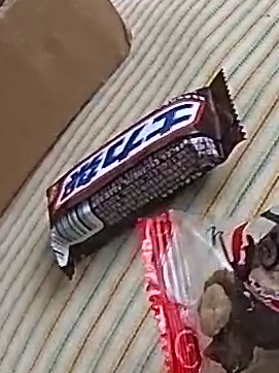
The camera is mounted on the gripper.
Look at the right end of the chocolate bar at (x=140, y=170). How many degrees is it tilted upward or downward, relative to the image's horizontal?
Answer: 36° up.
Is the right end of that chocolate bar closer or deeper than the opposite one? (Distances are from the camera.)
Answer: Closer.
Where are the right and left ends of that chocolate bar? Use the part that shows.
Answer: (x=241, y=101) and (x=43, y=244)
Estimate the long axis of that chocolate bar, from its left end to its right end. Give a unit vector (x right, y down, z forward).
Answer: x=0.80, y=-0.56, z=-0.21
